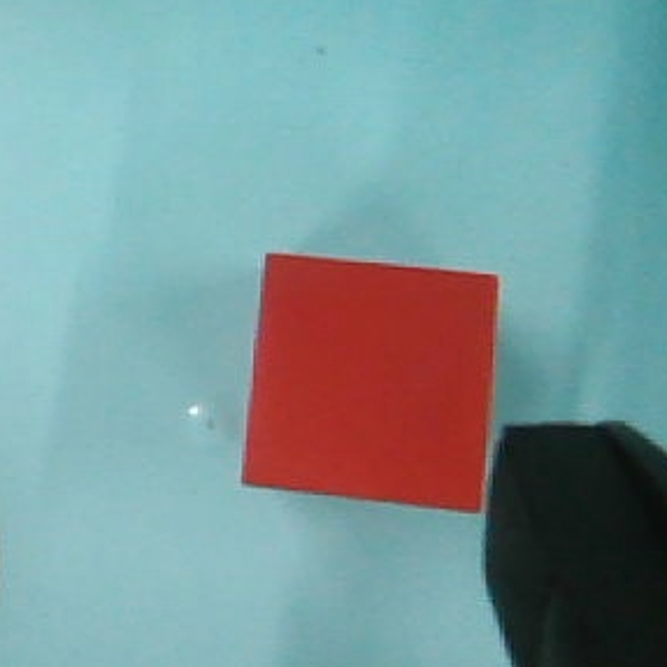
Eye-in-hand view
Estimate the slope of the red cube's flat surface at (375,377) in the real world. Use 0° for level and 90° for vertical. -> 6°
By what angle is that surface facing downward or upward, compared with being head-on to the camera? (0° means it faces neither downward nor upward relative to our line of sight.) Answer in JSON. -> {"direction": "up", "degrees": 5}
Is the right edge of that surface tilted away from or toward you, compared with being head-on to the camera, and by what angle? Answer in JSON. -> {"direction": "away", "degrees": 5}
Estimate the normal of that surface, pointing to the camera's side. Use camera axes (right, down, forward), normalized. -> x=0.05, y=-0.12, z=-0.99
